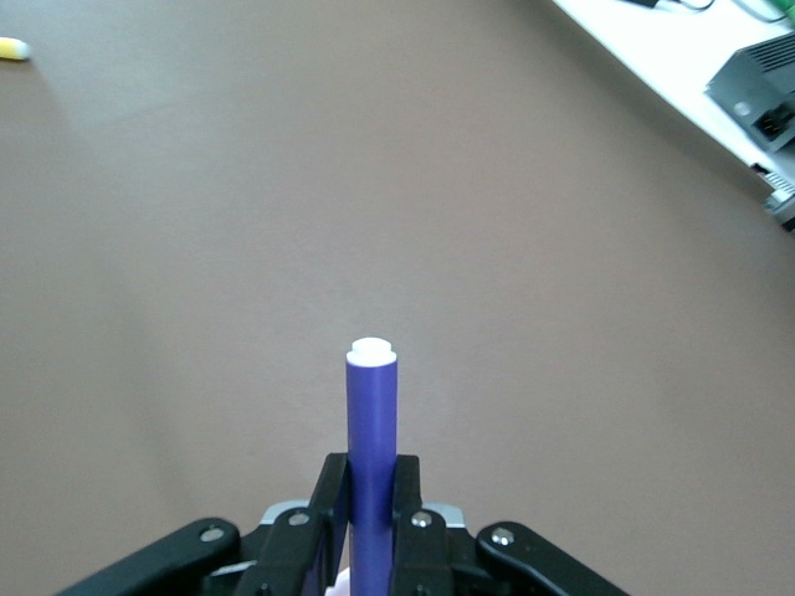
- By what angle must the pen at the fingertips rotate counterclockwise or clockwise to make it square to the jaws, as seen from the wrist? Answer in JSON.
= {"turn": "counterclockwise", "degrees": 1}
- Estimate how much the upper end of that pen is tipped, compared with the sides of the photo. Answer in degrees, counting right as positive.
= 0
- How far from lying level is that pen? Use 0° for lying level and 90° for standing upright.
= 32°
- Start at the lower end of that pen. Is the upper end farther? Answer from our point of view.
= no
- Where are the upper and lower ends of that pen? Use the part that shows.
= column 371, row 338 and column 373, row 595
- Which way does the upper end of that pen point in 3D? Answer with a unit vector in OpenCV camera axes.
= [0.00, -1.00, -0.08]
